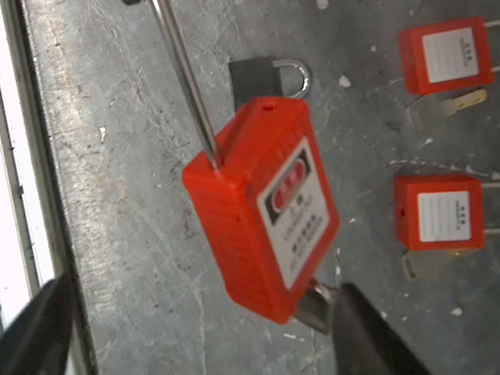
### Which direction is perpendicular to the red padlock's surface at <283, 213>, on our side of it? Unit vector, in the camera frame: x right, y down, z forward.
(0.75, 0.18, -0.63)

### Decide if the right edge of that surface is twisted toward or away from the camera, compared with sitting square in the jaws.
away

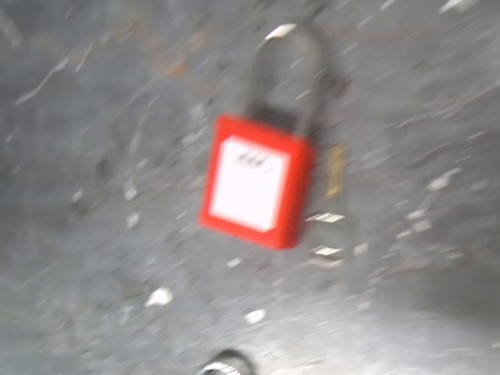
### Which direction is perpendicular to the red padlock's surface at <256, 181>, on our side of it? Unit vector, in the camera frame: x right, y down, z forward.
(-0.45, -0.10, -0.88)

